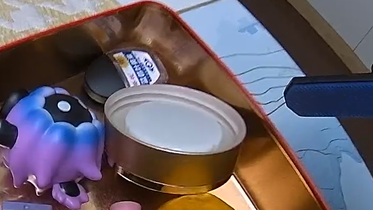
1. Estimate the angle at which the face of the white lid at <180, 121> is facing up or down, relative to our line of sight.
56 degrees up
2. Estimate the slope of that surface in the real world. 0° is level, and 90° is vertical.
26 degrees
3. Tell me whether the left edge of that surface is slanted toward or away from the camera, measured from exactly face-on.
Toward
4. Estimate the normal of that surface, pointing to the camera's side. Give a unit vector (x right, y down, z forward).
[0.14, -0.85, -0.51]
